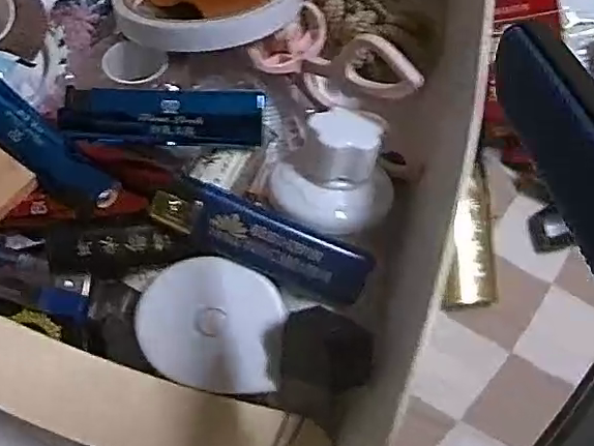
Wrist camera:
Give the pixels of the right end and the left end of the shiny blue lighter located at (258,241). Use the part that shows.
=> (364,286) and (156,189)
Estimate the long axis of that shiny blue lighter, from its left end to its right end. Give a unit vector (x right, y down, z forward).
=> x=0.90, y=0.44, z=0.05
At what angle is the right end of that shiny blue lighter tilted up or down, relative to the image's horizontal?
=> Down by 25 deg.
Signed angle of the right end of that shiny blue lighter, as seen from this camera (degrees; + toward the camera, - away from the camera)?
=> -1
